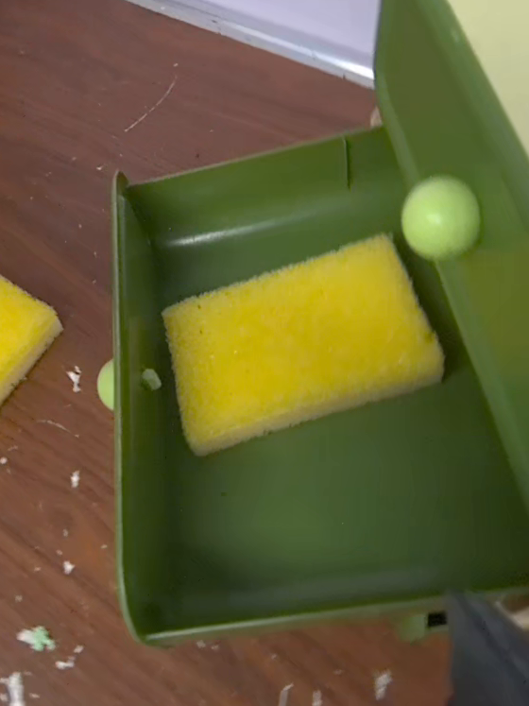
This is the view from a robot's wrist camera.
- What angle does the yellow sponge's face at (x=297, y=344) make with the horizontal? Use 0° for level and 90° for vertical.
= 7 degrees
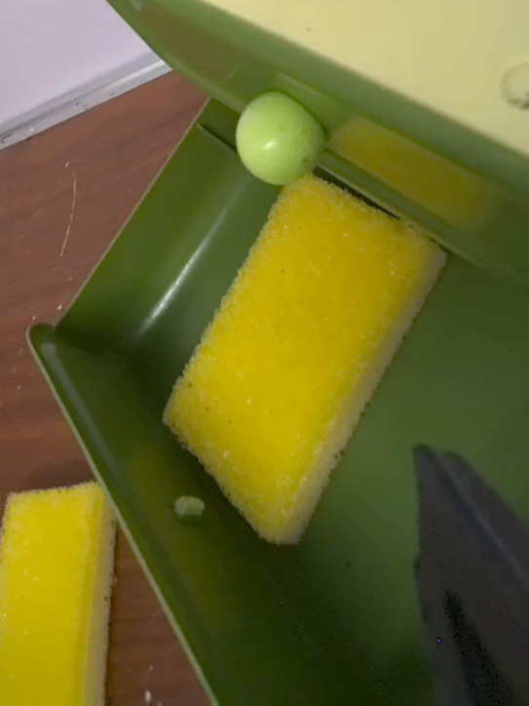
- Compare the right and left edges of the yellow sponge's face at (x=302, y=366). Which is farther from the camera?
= Left
